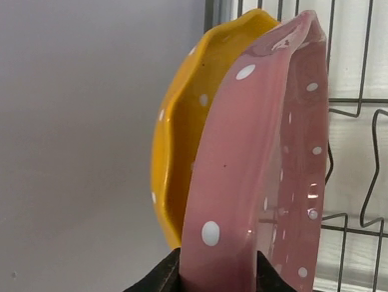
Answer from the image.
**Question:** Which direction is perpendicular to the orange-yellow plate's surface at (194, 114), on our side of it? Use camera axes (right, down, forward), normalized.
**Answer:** (0.67, 0.08, -0.74)

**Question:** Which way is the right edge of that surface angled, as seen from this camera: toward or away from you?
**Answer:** away

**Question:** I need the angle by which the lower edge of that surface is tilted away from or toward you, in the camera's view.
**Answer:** 2° away

